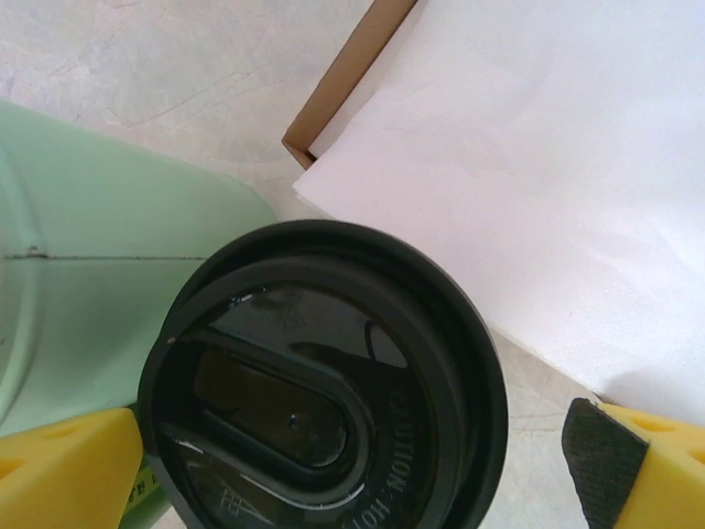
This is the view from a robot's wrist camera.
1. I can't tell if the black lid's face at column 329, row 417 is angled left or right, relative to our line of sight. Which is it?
Left
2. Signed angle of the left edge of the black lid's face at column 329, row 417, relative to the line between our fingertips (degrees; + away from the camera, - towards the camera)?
16
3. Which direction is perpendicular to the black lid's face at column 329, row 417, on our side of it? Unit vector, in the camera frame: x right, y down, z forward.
[-0.28, 0.01, -0.96]
